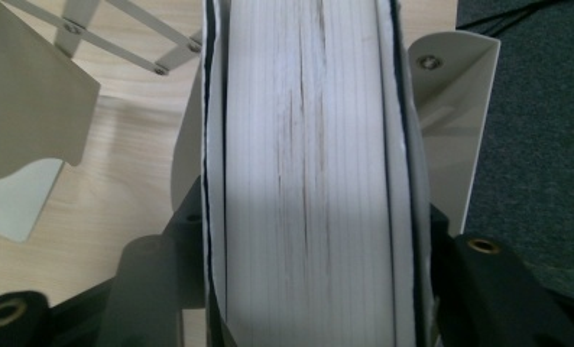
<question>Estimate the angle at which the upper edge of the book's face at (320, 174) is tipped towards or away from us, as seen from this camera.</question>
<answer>4 degrees away</answer>
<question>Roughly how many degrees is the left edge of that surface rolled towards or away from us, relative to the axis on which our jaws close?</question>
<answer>4 degrees away</answer>
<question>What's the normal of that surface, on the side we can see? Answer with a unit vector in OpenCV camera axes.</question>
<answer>x=0.00, y=-0.08, z=-1.00</answer>
